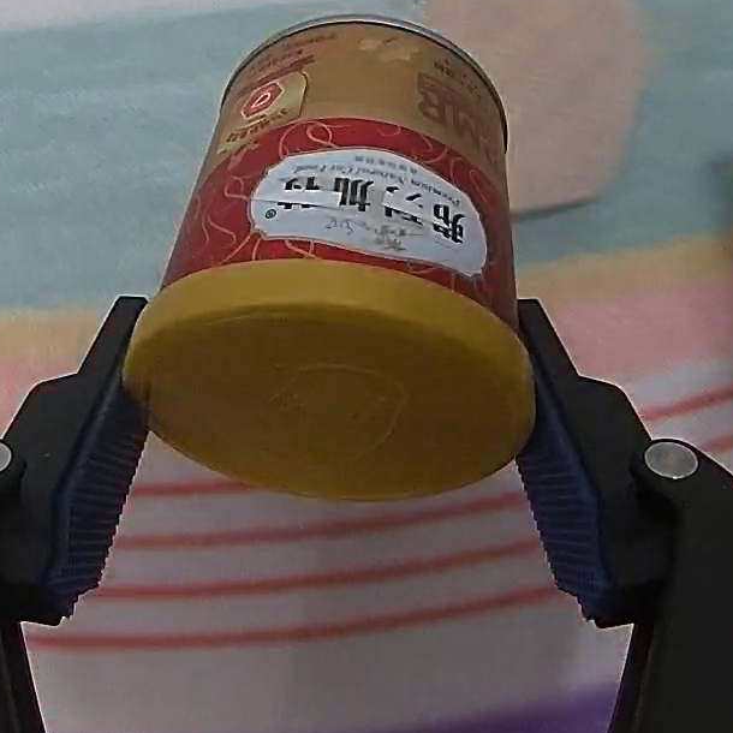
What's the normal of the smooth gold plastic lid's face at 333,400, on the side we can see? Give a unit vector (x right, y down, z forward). x=-0.06, y=0.82, z=-0.57
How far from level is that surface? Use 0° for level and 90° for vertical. 65°
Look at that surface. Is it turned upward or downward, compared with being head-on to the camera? down
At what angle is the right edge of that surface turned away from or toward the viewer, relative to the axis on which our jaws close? toward by 6°
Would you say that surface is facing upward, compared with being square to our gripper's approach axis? no
